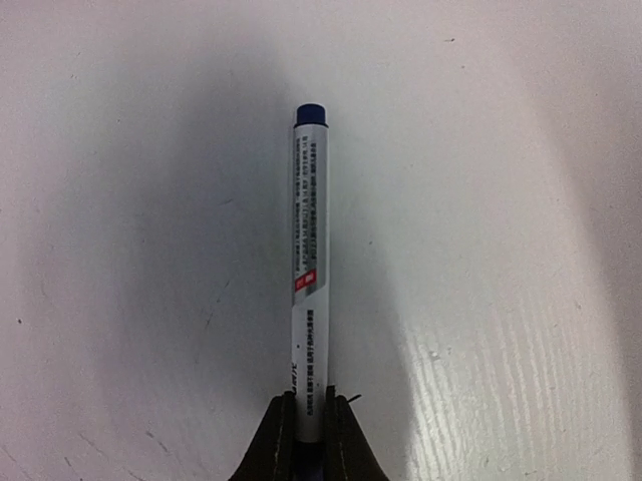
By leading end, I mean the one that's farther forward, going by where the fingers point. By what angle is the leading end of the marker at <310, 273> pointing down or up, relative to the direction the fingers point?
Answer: 60 degrees up
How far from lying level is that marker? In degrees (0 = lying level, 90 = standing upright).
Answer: 1 degree
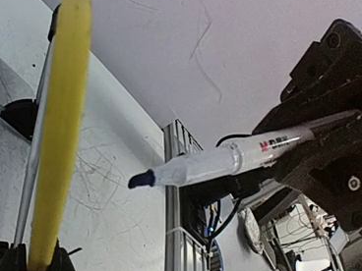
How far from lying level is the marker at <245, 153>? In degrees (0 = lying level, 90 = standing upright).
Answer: 39 degrees
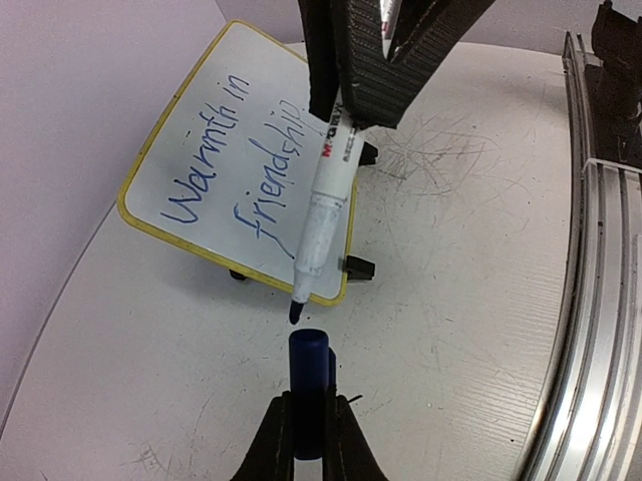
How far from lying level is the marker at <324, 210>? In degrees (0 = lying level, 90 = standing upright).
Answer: 32 degrees
